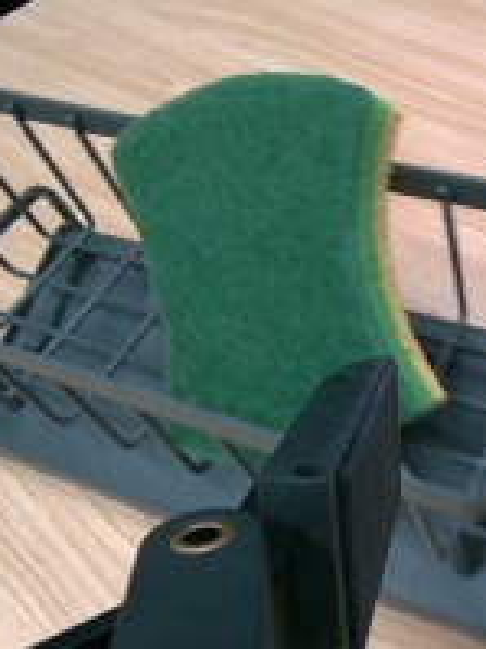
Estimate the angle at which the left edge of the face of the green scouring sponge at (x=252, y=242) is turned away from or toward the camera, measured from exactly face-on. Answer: away by 33 deg
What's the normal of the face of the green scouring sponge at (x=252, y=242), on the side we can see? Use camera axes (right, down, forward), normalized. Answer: [-0.55, 0.01, -0.83]
